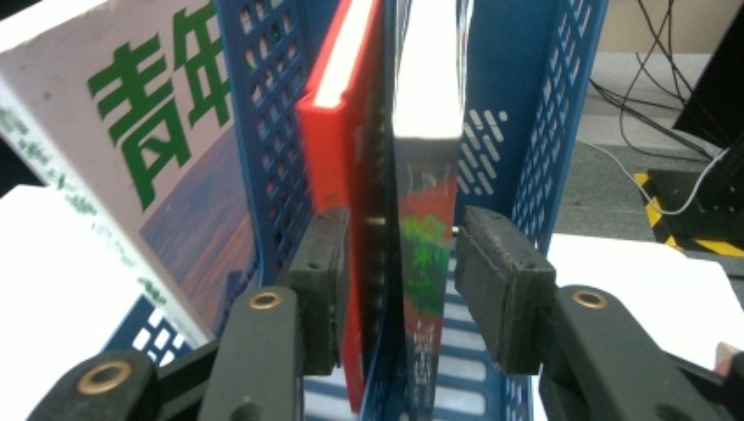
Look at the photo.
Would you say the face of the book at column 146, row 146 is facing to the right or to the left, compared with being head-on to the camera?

Right

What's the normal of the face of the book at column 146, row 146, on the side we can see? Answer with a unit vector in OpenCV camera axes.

[0.97, 0.13, -0.21]

